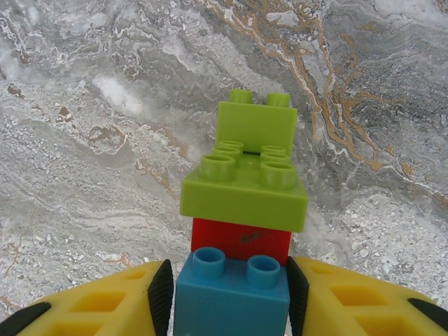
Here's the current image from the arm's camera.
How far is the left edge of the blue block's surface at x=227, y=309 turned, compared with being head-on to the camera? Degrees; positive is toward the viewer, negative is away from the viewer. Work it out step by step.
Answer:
Normal (right, down, forward): x=-0.09, y=0.19, z=-0.98
Result: -6
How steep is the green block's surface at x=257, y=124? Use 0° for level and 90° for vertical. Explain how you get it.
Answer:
Normal (right, down, forward): x=-0.07, y=0.05, z=-1.00
Up: x=-0.12, y=-0.01, z=-0.99
Result: 4°
